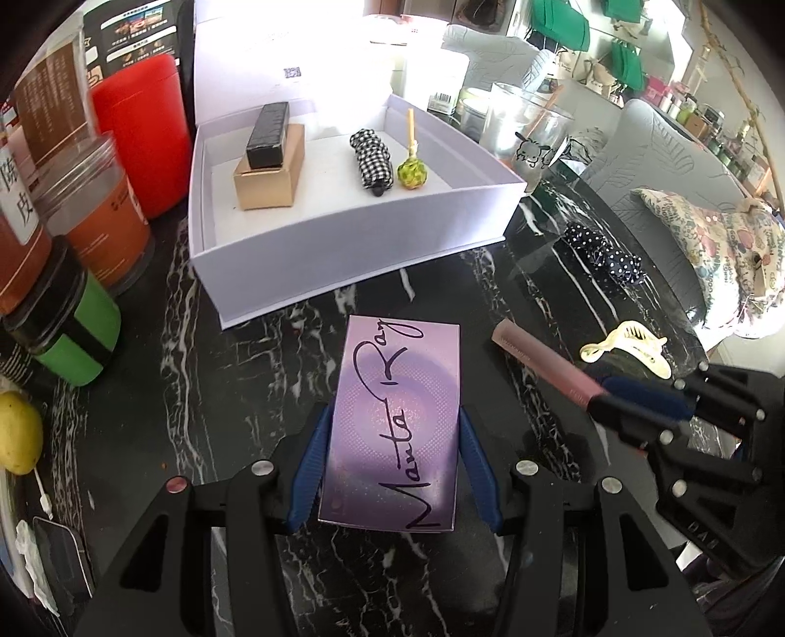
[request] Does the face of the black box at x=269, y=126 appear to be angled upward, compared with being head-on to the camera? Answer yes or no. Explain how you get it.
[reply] Normal (right, down, forward): (0.15, -0.53, -0.83)
Result: yes
